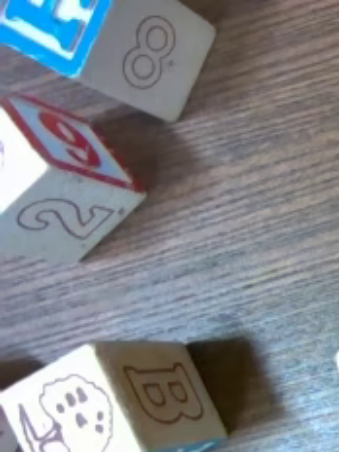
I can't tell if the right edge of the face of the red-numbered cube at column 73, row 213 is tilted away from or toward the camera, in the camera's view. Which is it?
Away
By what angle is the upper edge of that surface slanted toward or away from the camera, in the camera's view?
47 degrees toward
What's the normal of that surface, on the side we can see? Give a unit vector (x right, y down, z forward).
x=0.41, y=0.69, z=-0.59
